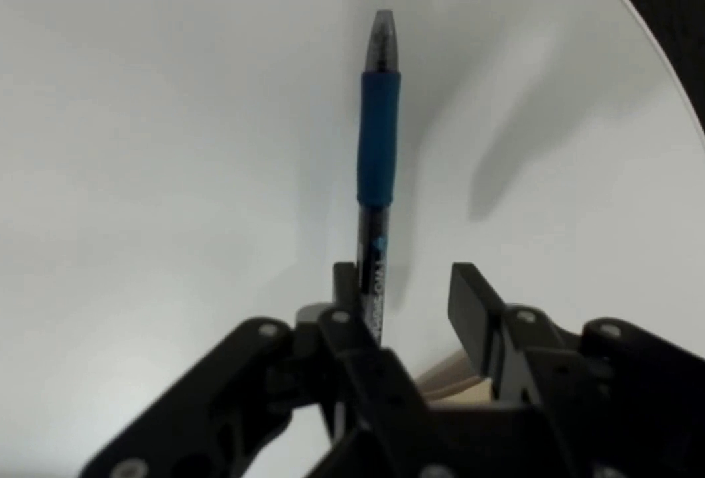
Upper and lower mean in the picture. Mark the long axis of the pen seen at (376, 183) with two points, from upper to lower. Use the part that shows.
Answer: (383, 10) and (368, 343)
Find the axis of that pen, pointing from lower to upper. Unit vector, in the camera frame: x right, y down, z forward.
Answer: x=0.04, y=-0.98, z=-0.19
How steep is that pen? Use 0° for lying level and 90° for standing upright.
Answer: 12 degrees.
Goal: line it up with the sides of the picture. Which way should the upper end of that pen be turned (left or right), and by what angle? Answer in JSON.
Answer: {"turn": "left", "degrees": 3}
